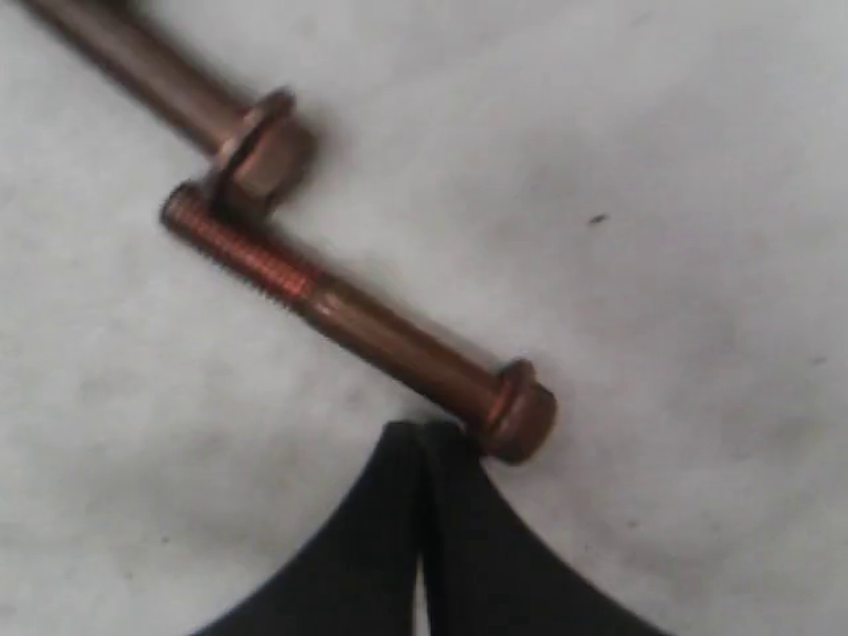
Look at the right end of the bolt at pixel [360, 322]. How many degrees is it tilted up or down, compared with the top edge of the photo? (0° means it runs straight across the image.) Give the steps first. Ends: right [545, 438]; left [166, 202]
Result: Down by 32°
